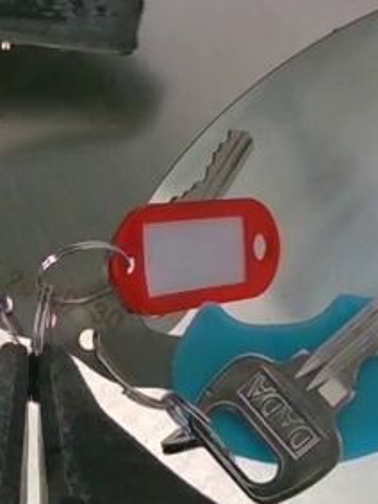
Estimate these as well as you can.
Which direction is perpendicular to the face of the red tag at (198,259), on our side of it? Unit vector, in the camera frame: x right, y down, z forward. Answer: (0.30, 0.02, -0.95)
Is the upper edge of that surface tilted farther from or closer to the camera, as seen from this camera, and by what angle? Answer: 2 deg closer.
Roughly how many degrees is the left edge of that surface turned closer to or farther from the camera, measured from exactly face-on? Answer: 18 deg closer.
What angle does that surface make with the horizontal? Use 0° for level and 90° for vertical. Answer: 34 deg.
